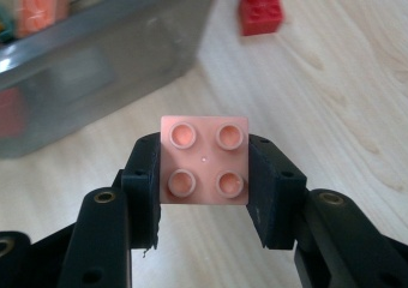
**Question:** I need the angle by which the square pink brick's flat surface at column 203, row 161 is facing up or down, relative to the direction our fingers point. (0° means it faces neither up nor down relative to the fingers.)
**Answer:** Up by 22°

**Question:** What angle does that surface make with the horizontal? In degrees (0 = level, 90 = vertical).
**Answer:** 6°

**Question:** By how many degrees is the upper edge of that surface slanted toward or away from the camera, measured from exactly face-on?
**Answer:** Away by 1°

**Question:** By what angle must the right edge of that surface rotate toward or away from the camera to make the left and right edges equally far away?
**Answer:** Turn it toward the camera by 4°

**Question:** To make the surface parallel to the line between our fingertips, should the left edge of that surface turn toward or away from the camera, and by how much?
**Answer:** Turn it toward the camera by 3°

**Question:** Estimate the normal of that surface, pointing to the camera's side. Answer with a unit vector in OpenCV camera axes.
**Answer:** (0.07, -0.08, -0.99)

